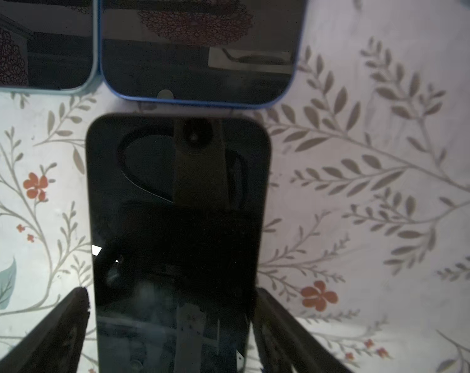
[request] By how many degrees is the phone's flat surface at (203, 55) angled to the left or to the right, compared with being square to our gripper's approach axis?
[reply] 8 deg left
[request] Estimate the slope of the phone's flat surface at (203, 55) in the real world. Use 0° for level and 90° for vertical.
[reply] 2 deg
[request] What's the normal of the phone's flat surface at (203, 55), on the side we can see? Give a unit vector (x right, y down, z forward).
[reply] x=0.17, y=0.25, z=-0.95
